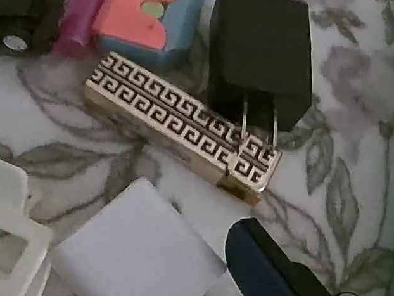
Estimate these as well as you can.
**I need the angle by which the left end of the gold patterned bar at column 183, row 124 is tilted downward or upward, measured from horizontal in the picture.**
34 degrees upward.

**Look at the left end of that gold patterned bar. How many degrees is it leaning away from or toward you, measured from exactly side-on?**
6 degrees away from me.

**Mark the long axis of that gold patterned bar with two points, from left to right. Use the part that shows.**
column 95, row 65 and column 270, row 184

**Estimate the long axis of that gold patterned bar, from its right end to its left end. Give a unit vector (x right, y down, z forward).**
(-0.82, -0.56, 0.03)

